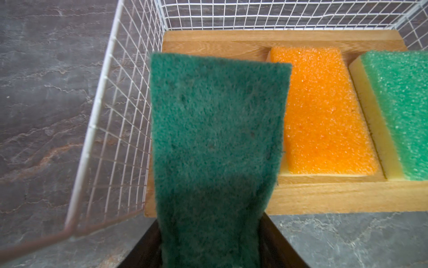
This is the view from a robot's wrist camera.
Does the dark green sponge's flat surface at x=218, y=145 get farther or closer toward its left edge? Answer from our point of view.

Closer.

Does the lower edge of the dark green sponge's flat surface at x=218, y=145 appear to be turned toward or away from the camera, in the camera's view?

Away.

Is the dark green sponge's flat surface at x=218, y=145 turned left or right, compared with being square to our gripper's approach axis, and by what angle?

Right by 6°.

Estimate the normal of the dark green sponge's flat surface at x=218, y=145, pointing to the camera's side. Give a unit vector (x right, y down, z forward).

[0.12, 0.10, -0.99]

